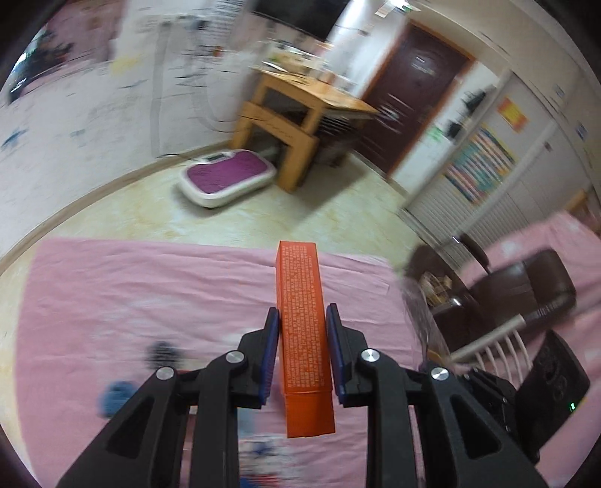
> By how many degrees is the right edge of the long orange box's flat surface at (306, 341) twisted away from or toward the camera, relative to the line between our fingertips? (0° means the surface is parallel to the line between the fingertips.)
6 deg away
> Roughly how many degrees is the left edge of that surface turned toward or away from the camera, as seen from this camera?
8 deg toward
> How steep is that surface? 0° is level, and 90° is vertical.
17 deg
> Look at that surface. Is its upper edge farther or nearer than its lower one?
farther
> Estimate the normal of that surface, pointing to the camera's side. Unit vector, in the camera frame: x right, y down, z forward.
x=0.11, y=-0.63, z=-0.77
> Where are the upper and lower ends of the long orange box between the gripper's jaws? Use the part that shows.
(295, 239) and (315, 436)
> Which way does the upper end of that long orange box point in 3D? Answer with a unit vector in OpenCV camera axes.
x=-0.08, y=-0.77, z=0.63
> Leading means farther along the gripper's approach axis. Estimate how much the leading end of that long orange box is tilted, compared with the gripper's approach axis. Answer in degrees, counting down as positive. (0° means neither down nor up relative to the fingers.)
-39
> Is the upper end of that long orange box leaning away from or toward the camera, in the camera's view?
away
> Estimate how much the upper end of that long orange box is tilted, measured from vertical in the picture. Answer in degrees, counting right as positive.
-6
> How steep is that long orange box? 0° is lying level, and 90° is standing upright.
0 deg
